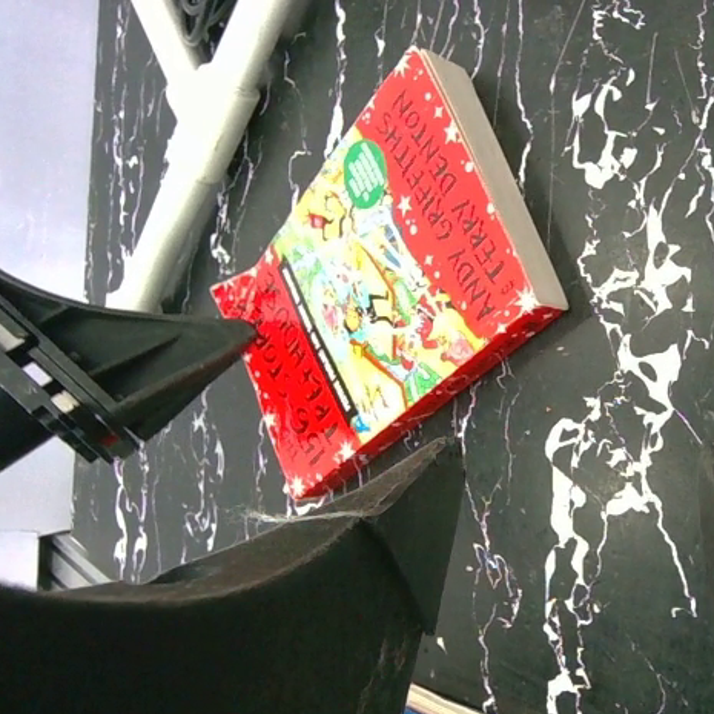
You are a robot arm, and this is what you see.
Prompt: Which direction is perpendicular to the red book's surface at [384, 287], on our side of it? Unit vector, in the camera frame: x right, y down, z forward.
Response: (-0.82, 0.02, -0.57)

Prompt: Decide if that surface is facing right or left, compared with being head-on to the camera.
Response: Left.

